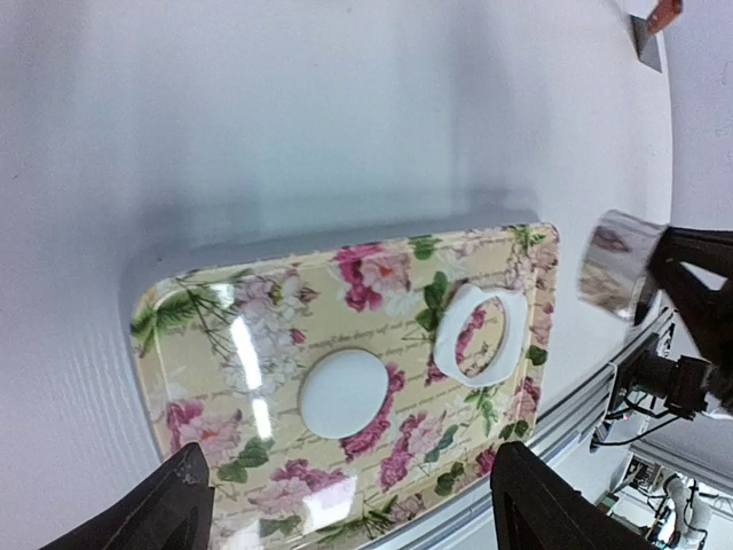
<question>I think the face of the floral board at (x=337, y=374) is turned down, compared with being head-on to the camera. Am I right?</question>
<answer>Yep.</answer>
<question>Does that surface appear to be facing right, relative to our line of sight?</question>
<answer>Yep.</answer>
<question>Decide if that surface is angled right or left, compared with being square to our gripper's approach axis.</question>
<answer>Right.</answer>
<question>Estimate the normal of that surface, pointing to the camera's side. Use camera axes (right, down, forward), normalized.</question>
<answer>(0.54, 0.19, -0.82)</answer>
